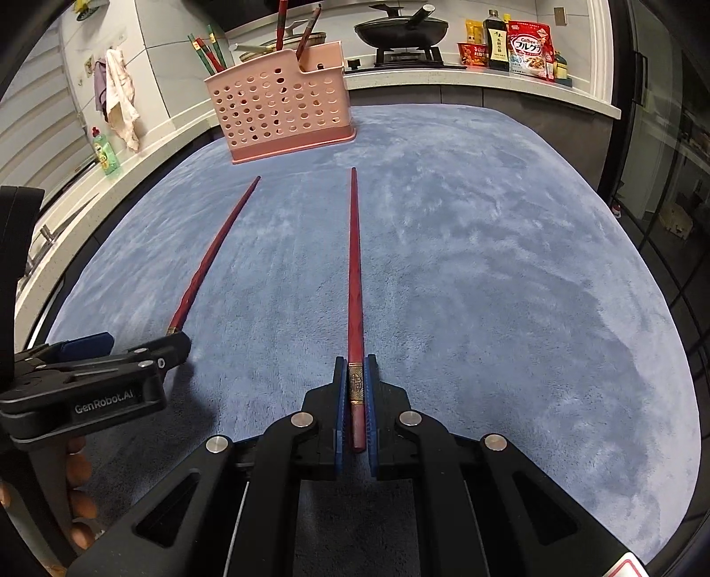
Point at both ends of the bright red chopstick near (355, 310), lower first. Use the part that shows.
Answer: (357, 452) and (354, 167)
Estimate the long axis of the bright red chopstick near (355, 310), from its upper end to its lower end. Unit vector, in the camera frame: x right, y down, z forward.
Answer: [0.01, 0.75, -0.66]
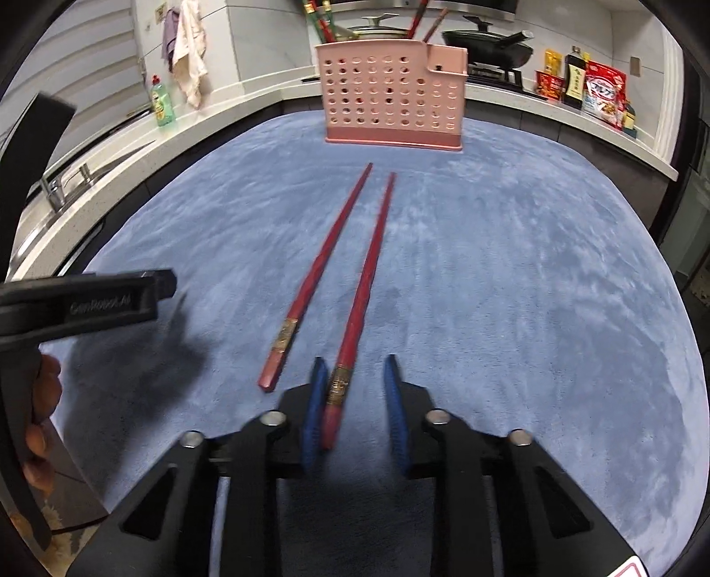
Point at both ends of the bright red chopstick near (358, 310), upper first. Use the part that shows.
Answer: (393, 172) and (323, 448)
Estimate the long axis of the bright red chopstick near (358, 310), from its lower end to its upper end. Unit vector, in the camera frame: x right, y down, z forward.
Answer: [0.21, -0.75, 0.63]
